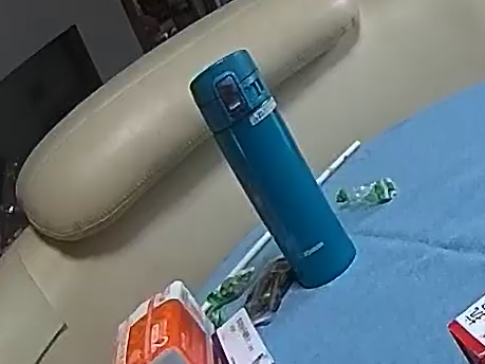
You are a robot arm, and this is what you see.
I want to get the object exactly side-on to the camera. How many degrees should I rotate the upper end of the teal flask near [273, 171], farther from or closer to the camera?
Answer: Turn it farther from the camera by 16°
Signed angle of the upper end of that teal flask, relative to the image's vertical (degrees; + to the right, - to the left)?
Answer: -28
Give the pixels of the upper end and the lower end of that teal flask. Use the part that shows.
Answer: [218, 59] and [334, 279]
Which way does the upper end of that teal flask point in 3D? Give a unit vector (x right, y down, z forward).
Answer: (-0.51, -0.82, -0.26)
